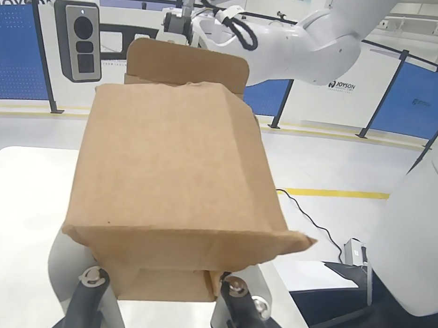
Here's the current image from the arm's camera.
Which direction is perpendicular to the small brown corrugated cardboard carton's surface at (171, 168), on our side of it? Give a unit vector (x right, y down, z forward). x=0.20, y=-0.71, z=-0.68
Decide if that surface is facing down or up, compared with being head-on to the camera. Up.
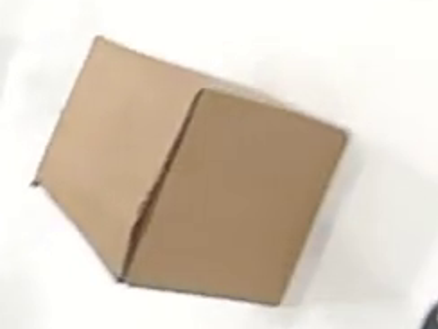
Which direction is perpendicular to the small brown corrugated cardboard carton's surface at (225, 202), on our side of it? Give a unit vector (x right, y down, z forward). x=0.53, y=0.35, z=-0.77
